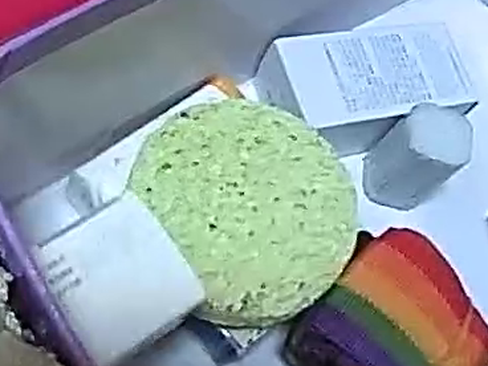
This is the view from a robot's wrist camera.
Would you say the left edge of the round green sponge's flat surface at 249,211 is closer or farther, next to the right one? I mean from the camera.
Closer.
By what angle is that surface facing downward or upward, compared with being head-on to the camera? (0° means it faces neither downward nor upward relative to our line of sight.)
Up by 23 deg.
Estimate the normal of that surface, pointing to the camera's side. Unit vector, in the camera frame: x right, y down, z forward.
[0.27, -0.41, -0.87]
